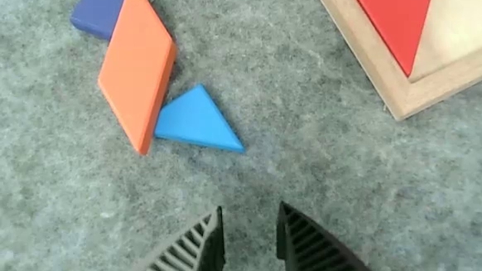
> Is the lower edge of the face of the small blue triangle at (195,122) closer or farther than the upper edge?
closer
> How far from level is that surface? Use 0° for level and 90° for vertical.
2 degrees
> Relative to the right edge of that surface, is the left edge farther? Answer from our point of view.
yes
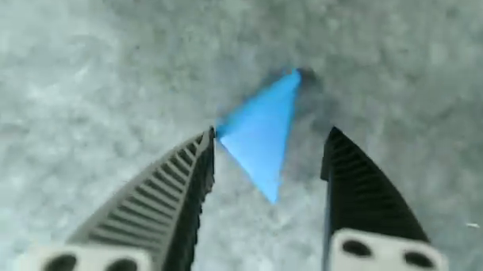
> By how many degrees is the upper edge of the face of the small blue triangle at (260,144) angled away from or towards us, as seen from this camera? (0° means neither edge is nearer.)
28 degrees towards us
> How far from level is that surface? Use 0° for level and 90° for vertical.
5 degrees
